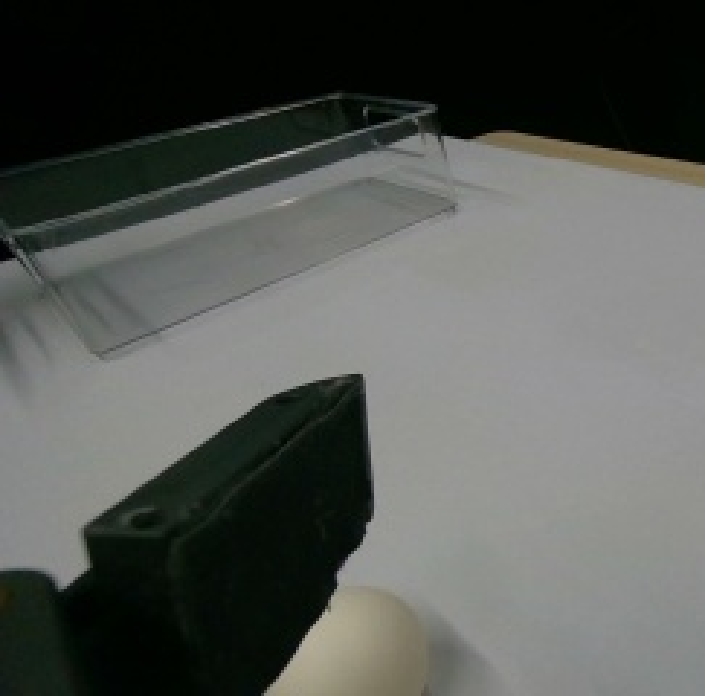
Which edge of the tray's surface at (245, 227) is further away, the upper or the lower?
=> Lower
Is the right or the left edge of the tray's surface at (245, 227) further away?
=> Right
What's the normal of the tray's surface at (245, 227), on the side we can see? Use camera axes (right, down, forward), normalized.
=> [0.54, 0.50, -0.68]
